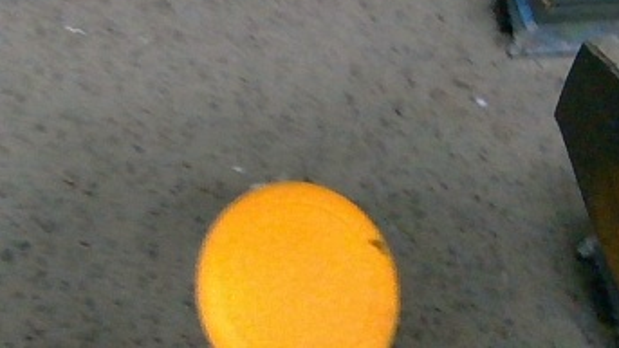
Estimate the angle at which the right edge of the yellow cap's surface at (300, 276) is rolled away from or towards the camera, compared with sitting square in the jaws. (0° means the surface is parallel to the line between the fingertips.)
2 deg towards the camera
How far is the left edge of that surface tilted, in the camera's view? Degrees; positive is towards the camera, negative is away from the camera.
7
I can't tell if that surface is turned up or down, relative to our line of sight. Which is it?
up
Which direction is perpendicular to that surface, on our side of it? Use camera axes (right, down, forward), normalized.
[0.12, -0.32, -0.94]
